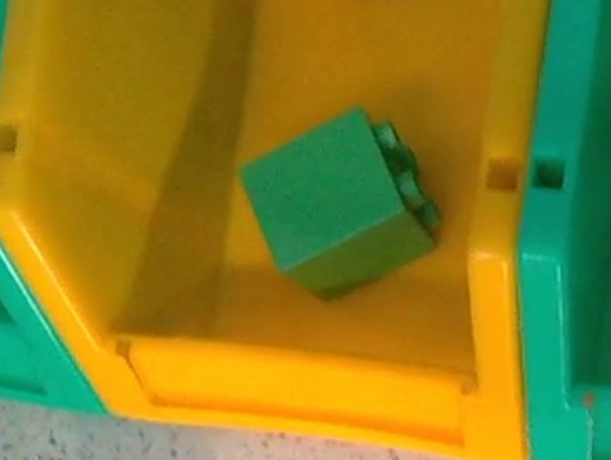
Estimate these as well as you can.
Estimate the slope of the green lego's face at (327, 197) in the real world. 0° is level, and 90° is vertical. 1 degree
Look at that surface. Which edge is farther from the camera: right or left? left
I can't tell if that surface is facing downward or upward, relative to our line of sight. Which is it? up
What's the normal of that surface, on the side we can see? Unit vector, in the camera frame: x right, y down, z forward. [-0.40, -0.29, -0.87]
